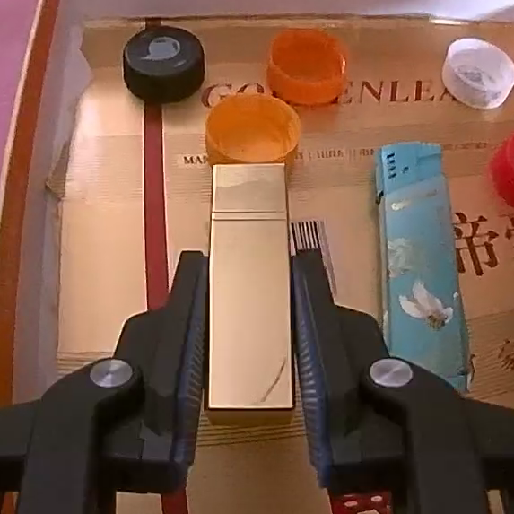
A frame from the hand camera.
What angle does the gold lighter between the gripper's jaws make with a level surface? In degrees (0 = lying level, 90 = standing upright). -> 5°
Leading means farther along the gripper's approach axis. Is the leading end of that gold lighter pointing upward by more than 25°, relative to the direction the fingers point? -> Yes
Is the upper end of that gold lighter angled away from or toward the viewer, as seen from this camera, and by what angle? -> Away by 20°
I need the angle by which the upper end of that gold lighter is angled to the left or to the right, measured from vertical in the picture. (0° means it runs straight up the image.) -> Right by 1°
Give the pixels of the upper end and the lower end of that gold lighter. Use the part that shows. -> (252, 161) and (247, 410)
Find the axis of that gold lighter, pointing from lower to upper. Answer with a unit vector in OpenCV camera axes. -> [0.01, -0.93, 0.37]
